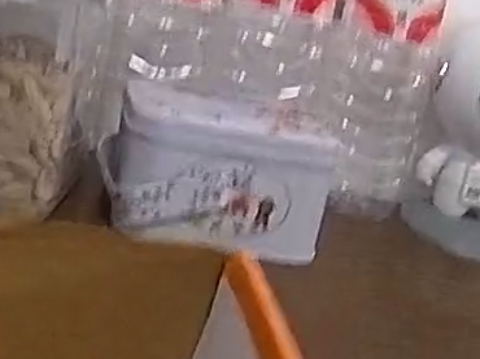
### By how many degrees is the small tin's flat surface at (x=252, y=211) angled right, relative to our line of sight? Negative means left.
17

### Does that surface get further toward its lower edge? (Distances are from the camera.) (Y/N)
Y

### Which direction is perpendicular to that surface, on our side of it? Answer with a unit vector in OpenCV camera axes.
[0.26, 0.30, -0.92]

